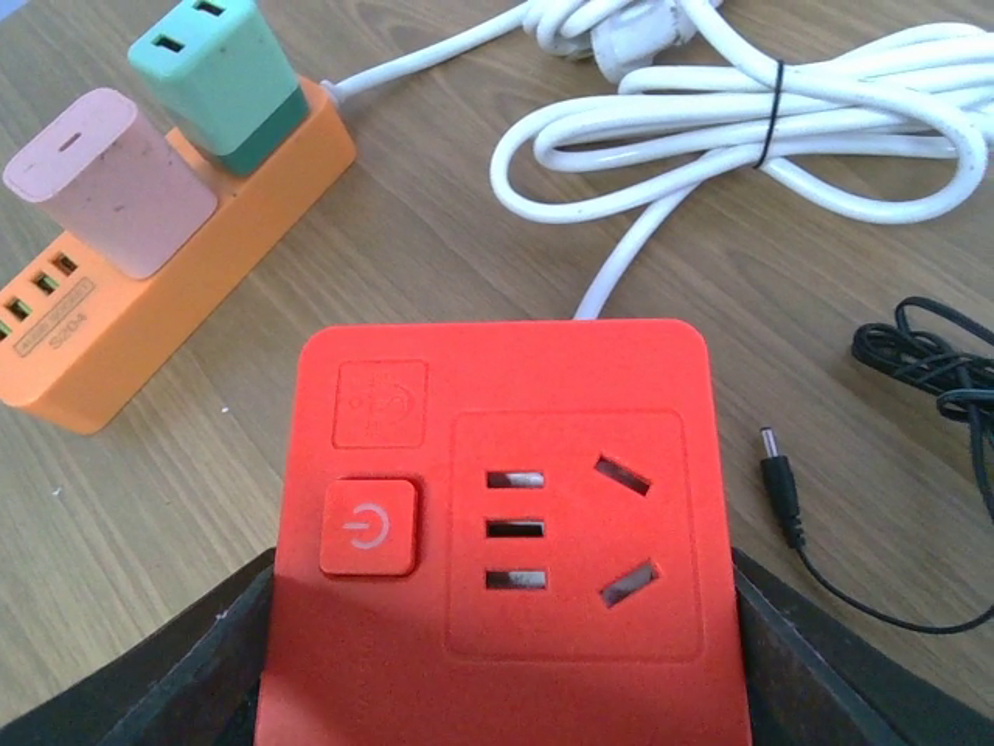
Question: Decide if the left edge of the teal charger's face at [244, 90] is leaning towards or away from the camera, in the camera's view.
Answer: Towards

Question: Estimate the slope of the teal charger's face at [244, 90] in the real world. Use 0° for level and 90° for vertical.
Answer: 90 degrees

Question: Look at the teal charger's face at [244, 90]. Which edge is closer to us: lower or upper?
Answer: Upper

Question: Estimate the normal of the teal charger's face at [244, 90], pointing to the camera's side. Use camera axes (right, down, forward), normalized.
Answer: [0.78, 0.53, -0.34]

